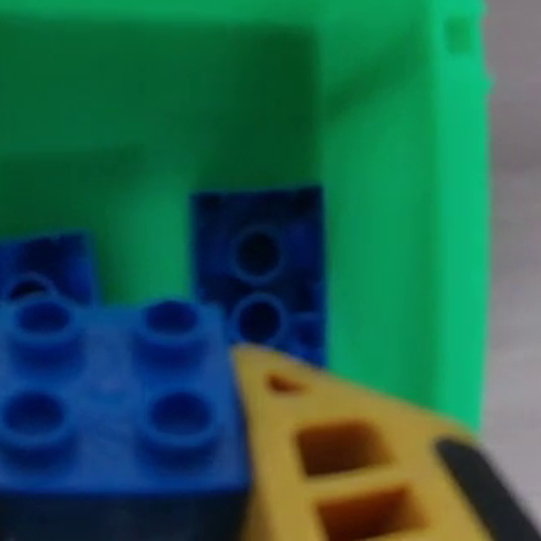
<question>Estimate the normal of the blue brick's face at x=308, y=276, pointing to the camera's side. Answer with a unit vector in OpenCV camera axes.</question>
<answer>[0.14, 0.11, -0.98]</answer>
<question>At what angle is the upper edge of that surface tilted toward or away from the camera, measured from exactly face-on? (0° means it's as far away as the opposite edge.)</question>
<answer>7° toward</answer>
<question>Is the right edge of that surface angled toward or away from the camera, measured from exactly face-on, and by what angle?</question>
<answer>11° away</answer>
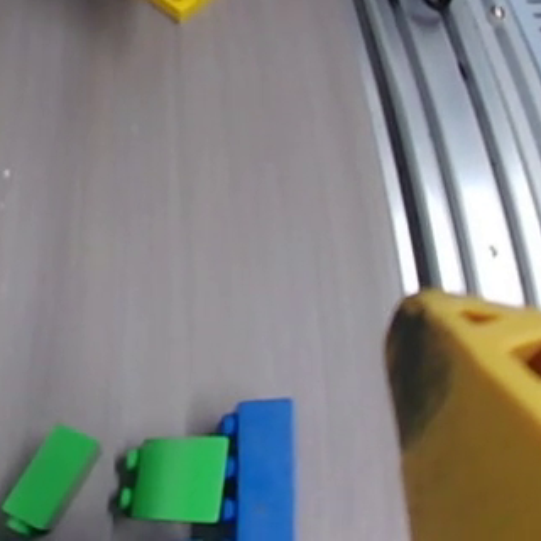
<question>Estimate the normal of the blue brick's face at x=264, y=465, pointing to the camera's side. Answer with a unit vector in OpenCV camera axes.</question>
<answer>[0.16, -0.38, -0.91]</answer>
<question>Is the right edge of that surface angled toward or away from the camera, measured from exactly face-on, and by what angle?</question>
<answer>10° away</answer>
